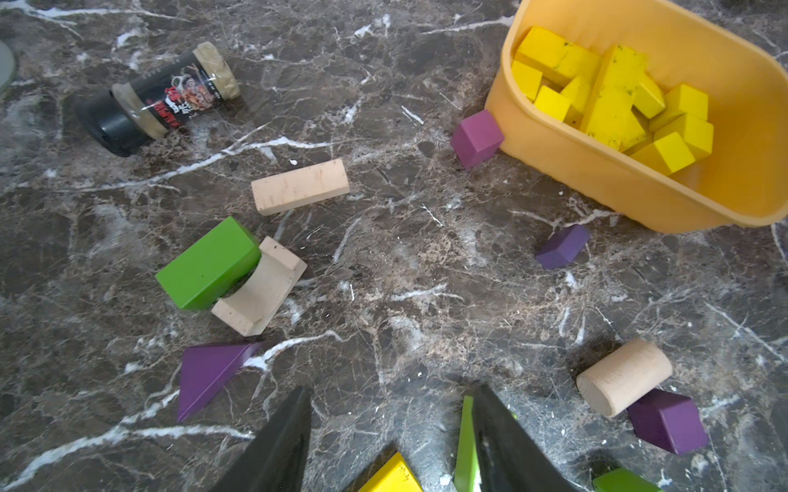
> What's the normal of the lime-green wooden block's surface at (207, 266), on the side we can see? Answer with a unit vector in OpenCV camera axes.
(0.10, -0.22, -0.97)
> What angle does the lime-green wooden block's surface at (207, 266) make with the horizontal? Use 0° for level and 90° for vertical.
0°
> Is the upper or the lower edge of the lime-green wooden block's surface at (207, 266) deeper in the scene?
upper
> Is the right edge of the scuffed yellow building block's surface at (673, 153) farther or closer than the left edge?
farther
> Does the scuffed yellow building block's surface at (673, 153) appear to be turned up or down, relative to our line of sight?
up
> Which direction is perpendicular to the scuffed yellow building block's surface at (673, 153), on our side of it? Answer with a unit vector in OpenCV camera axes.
(0.11, -0.20, -0.97)
